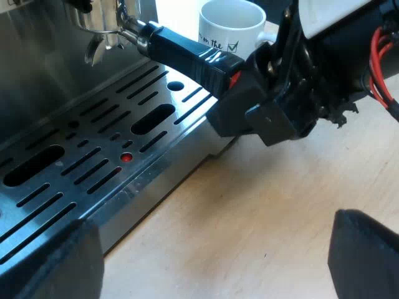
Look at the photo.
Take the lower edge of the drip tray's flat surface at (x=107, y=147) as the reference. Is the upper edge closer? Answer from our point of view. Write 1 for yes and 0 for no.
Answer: 0
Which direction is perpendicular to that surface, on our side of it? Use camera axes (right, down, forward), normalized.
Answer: [0.05, -0.70, -0.71]
